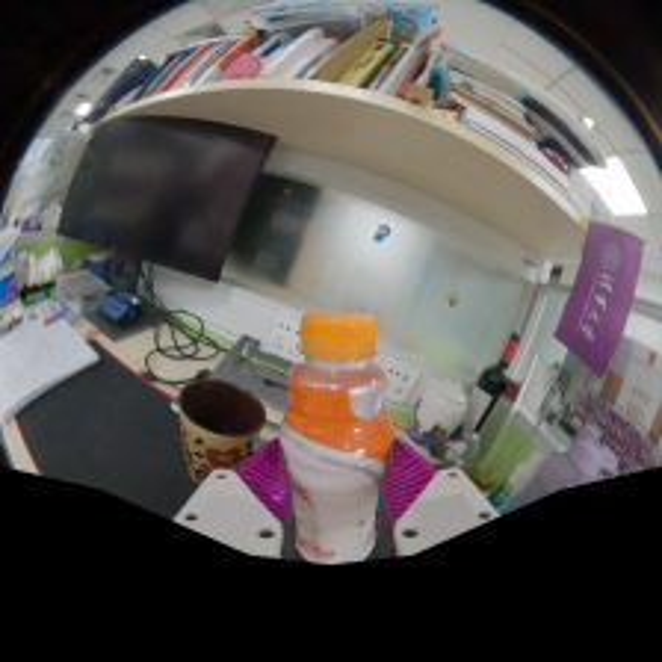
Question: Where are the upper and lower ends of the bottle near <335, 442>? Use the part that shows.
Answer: <335, 314> and <334, 563>

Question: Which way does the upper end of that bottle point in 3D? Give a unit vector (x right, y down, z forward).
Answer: x=0.00, y=-1.00, z=-0.04

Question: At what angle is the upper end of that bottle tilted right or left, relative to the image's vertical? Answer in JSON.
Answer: {"direction": "none", "degrees": 0}

